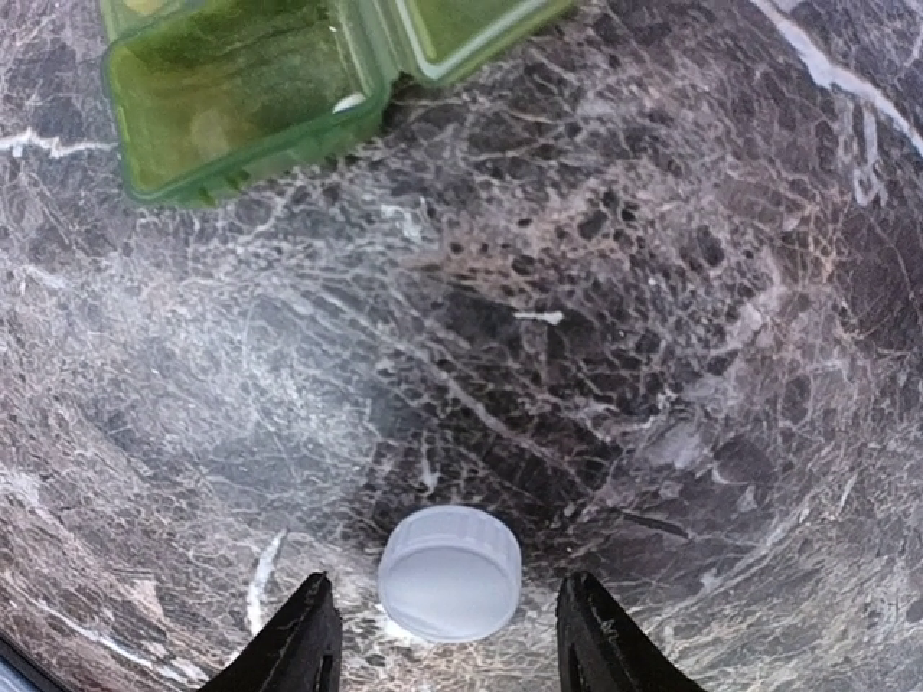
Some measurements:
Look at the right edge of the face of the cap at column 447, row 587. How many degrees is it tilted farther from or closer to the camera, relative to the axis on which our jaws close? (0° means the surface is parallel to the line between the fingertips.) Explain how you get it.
Normal (right, down, forward): [-0.03, 0.18, -0.98]
Line between the fingertips: [1.00, -0.01, 0.02]
Result: 3° closer

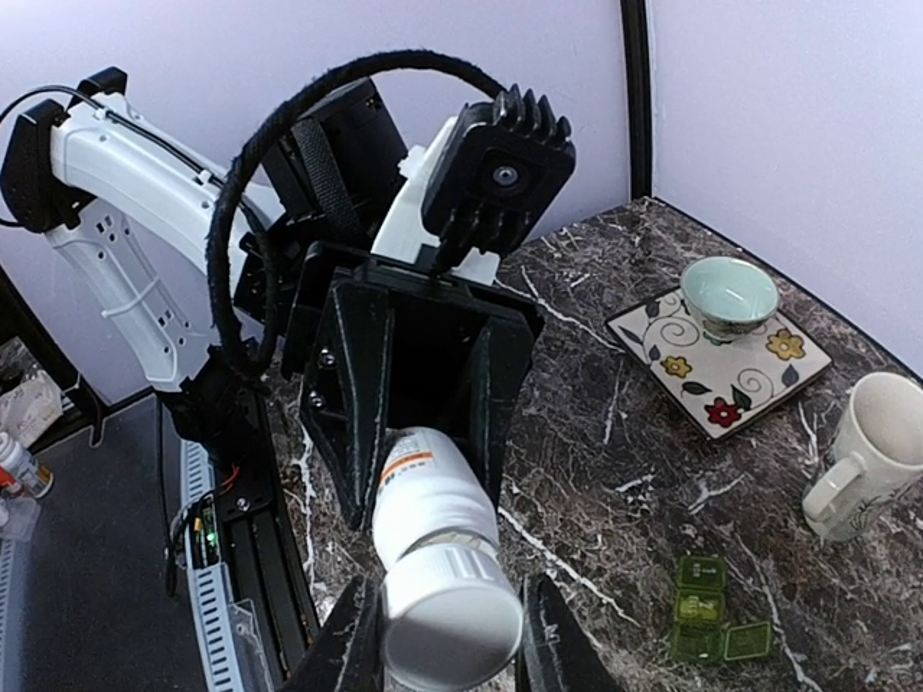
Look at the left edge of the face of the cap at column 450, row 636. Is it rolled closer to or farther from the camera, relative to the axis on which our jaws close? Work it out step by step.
Normal (right, down, forward): [0.22, 0.12, -0.97]
Line between the fingertips: [1.00, -0.01, 0.02]
Result: Closer

